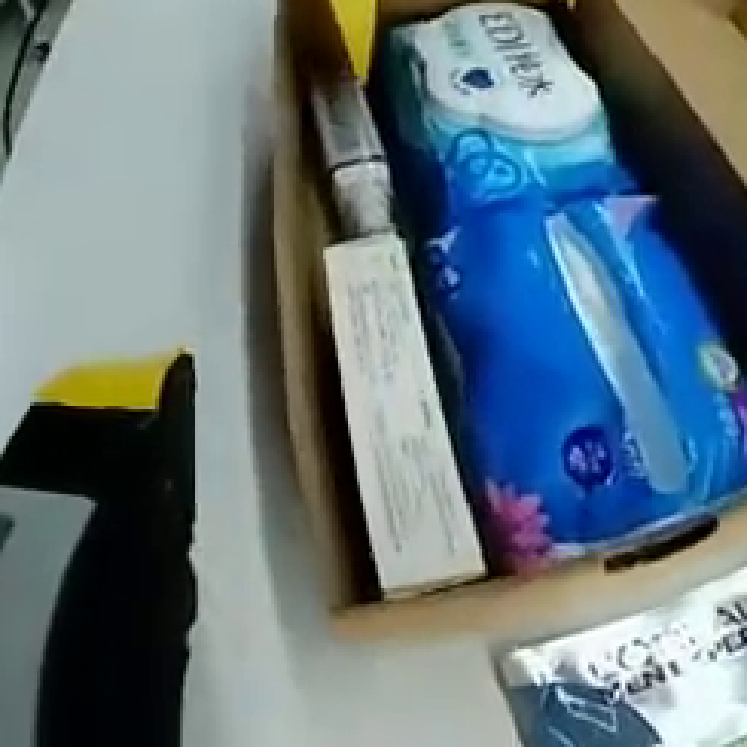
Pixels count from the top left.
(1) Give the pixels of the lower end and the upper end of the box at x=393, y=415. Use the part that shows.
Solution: x=434, y=588 and x=361, y=237
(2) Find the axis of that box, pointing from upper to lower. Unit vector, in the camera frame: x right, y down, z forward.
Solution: [0.14, 0.89, -0.44]
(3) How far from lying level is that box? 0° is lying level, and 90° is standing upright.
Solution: 0 degrees
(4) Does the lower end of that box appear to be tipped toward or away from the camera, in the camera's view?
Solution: toward the camera
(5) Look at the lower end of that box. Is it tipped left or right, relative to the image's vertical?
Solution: right
